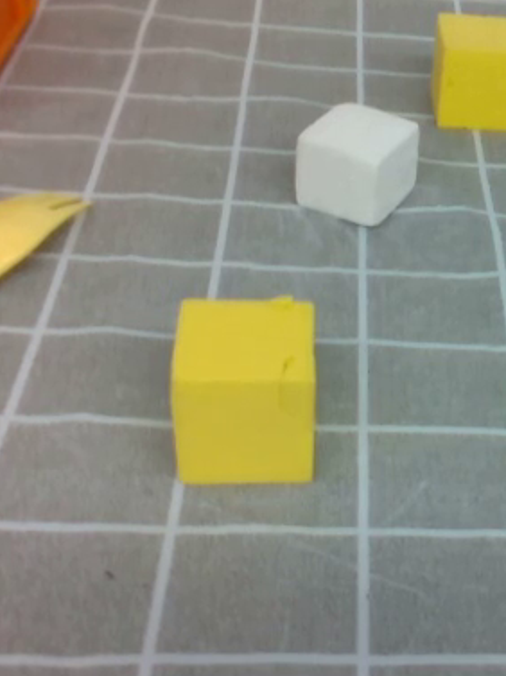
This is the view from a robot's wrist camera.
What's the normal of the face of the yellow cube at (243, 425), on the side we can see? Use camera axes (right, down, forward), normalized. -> x=-0.03, y=0.60, z=-0.80
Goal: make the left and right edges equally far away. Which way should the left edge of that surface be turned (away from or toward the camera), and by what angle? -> Turn it 2° toward the camera.
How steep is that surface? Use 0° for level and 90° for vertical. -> 88°.
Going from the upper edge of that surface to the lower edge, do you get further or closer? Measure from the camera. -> Further.
